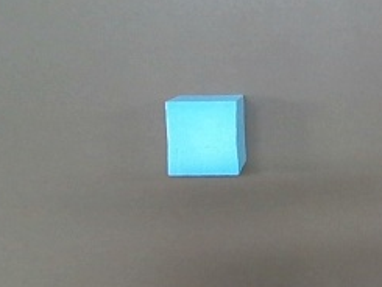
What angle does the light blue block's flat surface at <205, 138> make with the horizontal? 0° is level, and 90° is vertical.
3°
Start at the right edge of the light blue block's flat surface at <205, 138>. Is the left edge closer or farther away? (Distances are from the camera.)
farther away
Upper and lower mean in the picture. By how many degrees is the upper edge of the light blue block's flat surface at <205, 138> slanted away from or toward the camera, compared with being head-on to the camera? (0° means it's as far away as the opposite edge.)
7° toward
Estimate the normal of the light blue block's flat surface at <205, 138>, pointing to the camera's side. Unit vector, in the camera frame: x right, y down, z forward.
(-0.17, 0.13, -0.98)
